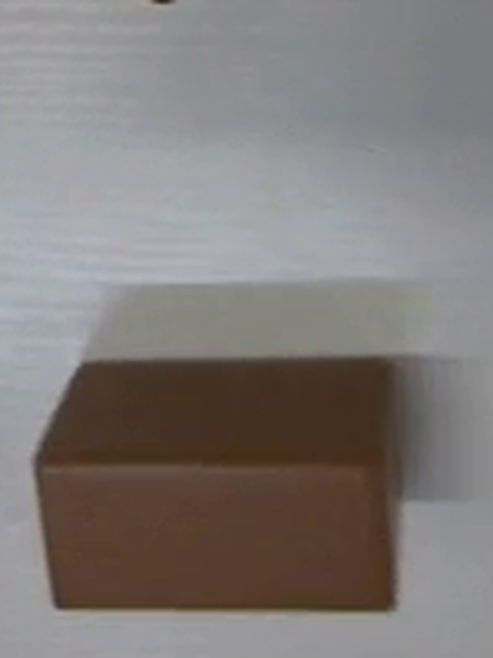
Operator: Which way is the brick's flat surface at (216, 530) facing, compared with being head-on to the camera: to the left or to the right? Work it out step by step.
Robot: Normal (right, down, forward): (-0.13, 0.50, -0.86)
Result: Left
